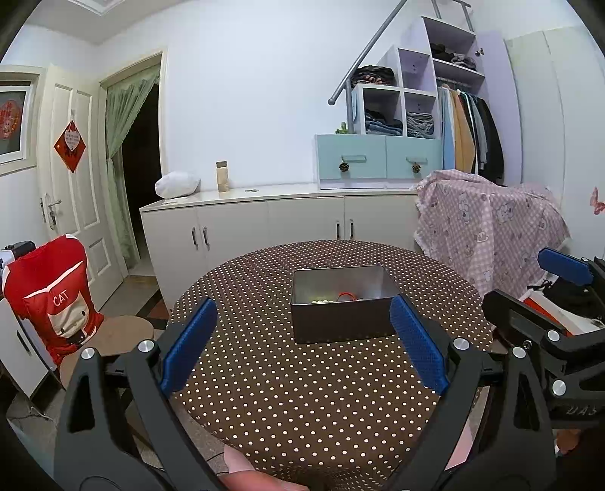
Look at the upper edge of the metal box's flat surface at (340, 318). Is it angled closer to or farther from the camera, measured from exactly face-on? closer to the camera
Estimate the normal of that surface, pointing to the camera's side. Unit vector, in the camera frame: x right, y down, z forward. (-0.01, 0.36, -0.93)
